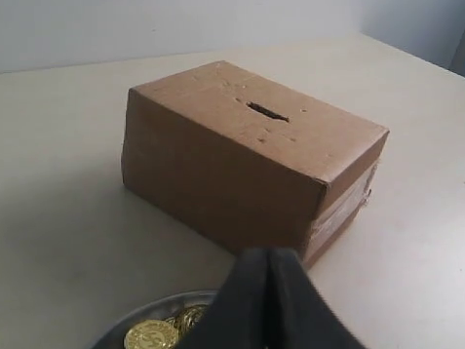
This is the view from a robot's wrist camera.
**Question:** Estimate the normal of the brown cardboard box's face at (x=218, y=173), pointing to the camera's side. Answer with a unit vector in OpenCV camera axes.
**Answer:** (-0.59, 0.37, -0.72)

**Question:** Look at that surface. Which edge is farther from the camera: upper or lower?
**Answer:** The lower edge.

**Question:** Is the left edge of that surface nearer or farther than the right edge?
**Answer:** Farther.

